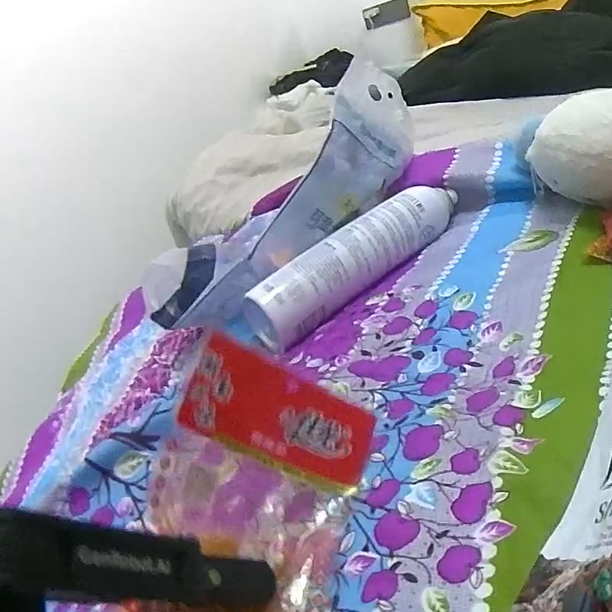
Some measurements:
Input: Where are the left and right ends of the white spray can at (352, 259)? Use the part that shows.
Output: (255, 334) and (455, 192)
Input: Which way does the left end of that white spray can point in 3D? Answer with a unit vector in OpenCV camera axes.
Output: [-0.75, 0.55, -0.37]
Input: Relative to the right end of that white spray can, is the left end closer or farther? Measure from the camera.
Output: Closer.
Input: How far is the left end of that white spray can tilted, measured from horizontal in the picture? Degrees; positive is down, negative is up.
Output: 35
